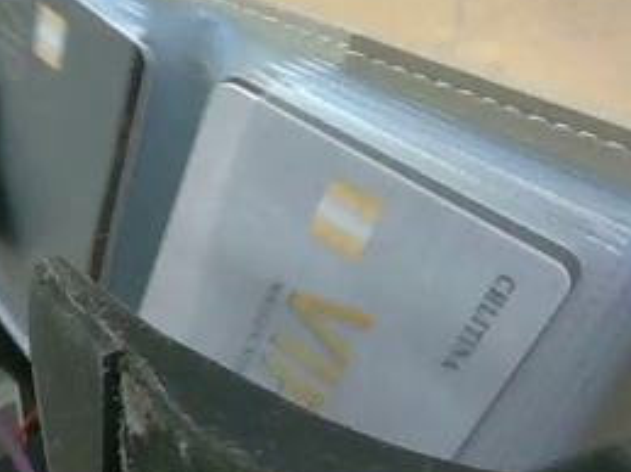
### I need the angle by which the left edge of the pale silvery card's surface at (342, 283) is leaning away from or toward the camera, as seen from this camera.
40 deg away

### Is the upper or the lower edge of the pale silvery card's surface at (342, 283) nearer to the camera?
upper

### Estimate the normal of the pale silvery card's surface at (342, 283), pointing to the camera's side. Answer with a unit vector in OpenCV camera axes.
x=-0.62, y=0.31, z=-0.72

